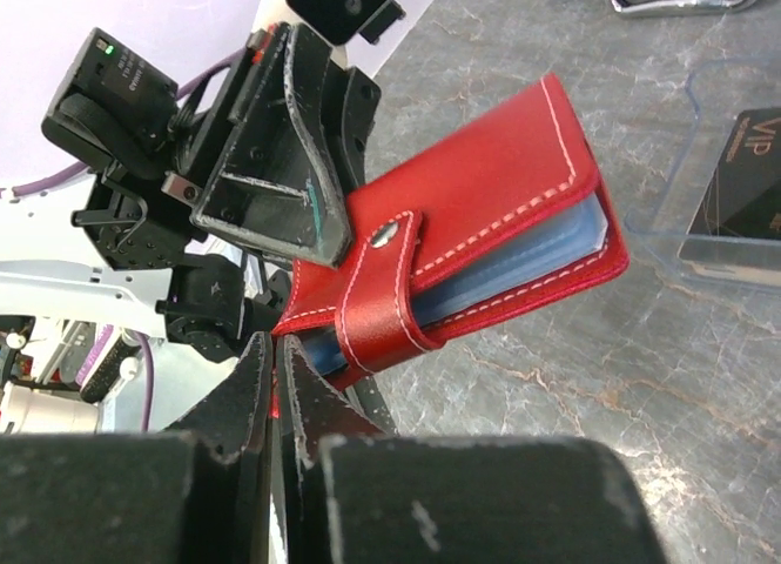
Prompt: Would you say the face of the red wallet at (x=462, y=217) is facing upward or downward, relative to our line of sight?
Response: up

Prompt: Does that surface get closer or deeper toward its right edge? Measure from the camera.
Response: closer

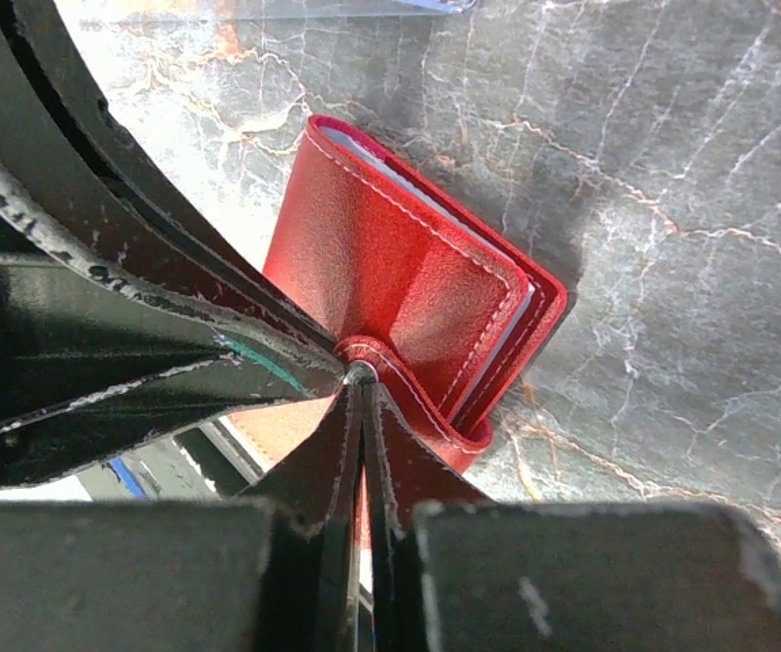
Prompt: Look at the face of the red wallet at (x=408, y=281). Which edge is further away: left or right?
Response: left

